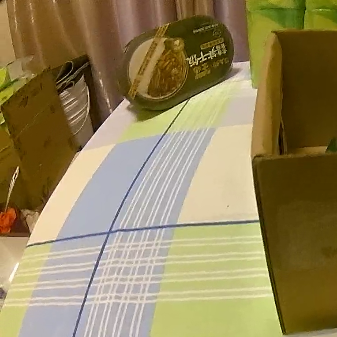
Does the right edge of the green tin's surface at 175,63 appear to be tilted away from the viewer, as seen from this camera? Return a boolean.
true
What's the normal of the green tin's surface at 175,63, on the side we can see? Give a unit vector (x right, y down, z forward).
x=0.49, y=0.04, z=-0.87
